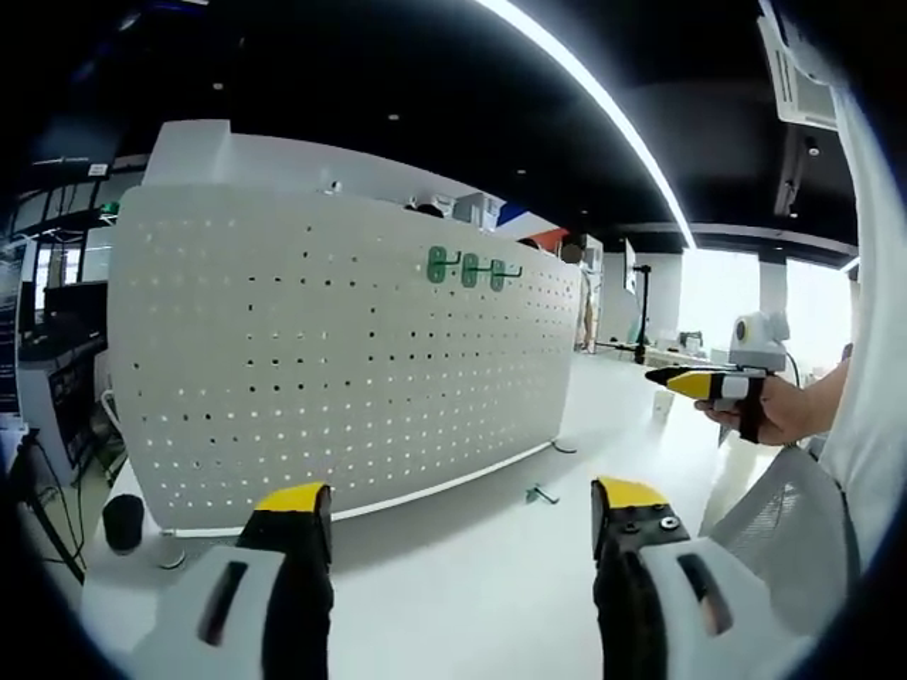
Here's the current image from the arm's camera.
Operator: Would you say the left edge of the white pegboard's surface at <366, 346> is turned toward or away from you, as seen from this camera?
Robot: Toward.
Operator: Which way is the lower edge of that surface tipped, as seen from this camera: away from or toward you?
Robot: Away.
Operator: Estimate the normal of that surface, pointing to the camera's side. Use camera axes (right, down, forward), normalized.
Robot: [0.61, 0.15, -0.78]
